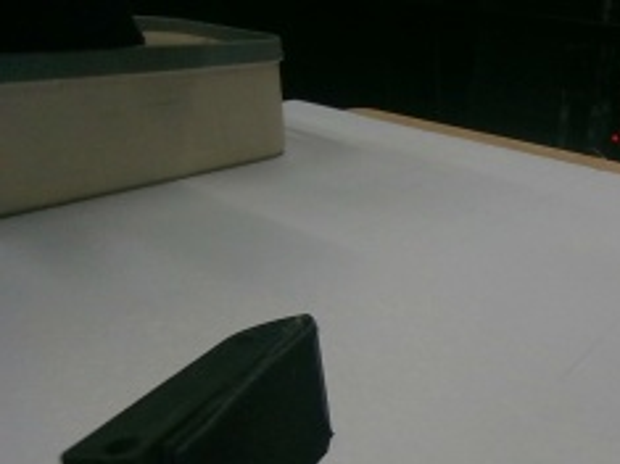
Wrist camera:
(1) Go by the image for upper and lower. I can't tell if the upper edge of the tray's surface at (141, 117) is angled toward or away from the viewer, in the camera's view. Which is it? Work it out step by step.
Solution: Normal (right, down, forward): [0.62, 0.27, -0.74]
Result: Toward the viewer
